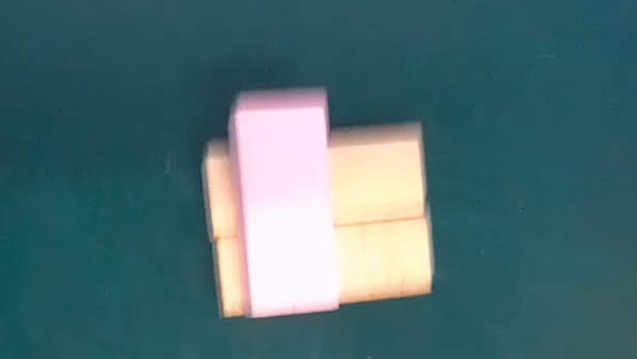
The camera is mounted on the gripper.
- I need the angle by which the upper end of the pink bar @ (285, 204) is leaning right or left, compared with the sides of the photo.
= 5° left
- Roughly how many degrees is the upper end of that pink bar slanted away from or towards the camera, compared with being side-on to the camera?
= 5° away
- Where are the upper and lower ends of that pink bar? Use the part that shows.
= (275, 89) and (293, 313)
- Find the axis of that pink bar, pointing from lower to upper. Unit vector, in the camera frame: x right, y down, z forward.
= (-0.09, -0.99, 0.12)
